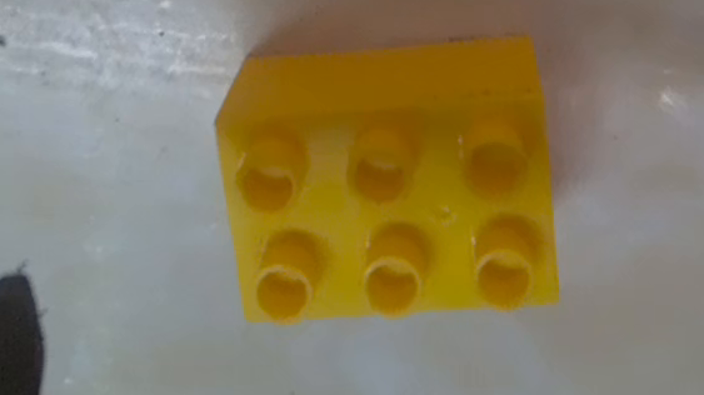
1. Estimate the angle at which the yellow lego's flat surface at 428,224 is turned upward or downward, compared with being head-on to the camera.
33 deg downward
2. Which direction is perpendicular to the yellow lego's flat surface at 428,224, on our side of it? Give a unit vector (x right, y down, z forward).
(-0.11, 0.52, -0.85)
